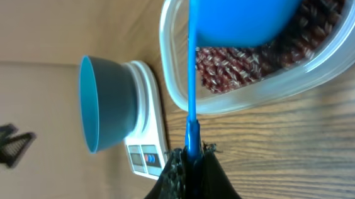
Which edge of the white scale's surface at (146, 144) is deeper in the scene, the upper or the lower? The lower edge.
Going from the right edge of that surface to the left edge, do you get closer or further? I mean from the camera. Further.
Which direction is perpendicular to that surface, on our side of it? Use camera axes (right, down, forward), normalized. (-0.81, 0.16, -0.56)
